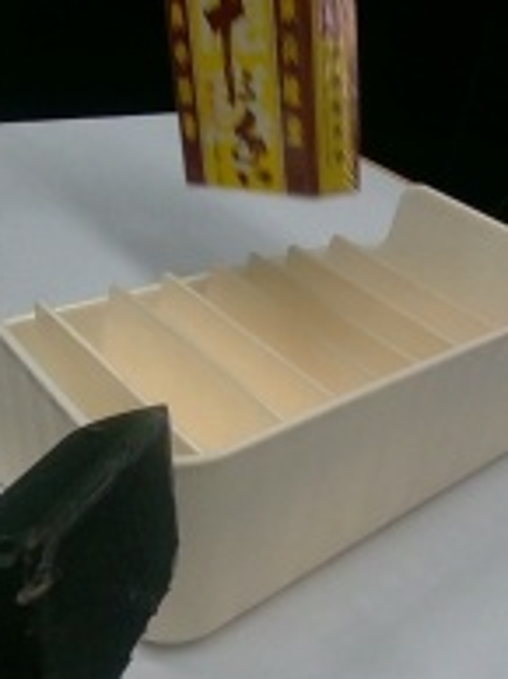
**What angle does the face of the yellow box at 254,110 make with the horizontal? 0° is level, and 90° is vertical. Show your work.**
Normal (right, down, forward): [-0.66, 0.25, -0.71]
Up: [0.11, -0.85, -0.52]
Result: 85 degrees

